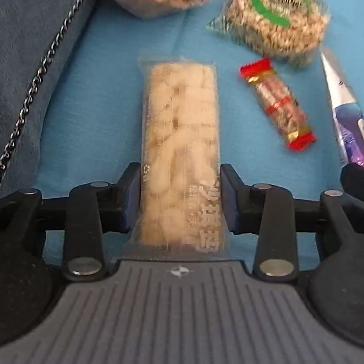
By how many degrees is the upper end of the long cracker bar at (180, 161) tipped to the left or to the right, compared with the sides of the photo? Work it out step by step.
Ends: upper (182, 61); lower (179, 260)
Result: 1 deg right
